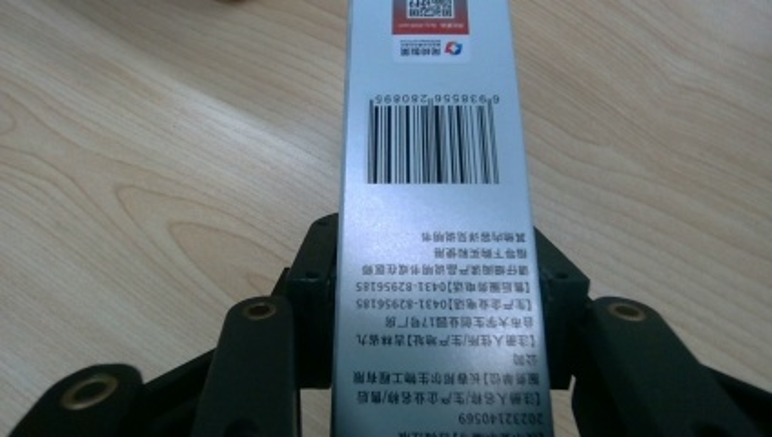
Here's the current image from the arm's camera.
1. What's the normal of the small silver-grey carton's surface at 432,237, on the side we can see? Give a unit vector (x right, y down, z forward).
x=-0.02, y=-0.25, z=-0.97
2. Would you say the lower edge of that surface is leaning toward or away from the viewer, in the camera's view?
toward
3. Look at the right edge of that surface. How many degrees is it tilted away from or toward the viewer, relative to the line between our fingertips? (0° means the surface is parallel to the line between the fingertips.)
2° toward
